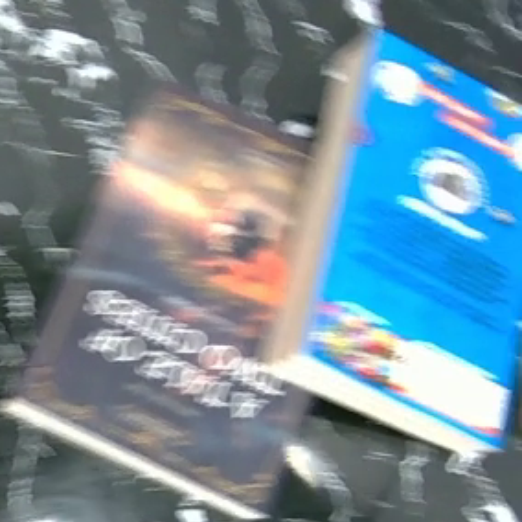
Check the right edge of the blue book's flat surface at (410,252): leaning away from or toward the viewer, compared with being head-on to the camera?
away
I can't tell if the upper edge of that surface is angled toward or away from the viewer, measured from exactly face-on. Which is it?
away
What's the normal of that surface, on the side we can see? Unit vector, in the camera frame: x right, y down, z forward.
(0.58, -0.32, -0.75)
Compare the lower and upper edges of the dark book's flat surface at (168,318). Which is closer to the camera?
lower
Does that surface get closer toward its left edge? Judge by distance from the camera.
yes
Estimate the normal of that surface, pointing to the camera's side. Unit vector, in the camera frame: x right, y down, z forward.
(0.42, -0.38, -0.82)
